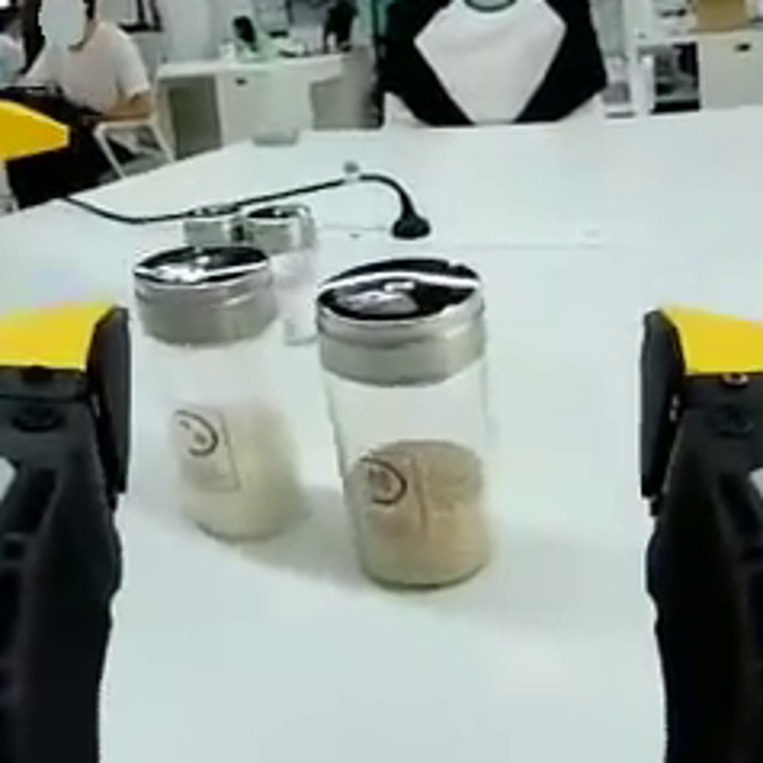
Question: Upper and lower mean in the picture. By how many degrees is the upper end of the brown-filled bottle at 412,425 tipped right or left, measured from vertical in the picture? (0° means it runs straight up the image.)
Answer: 7 degrees left

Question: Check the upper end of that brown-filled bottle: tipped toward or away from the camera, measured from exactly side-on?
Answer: toward

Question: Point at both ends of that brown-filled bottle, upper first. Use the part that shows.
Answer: 394,260 and 431,587

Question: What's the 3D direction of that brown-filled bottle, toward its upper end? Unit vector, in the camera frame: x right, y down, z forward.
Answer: (-0.10, -0.88, -0.47)

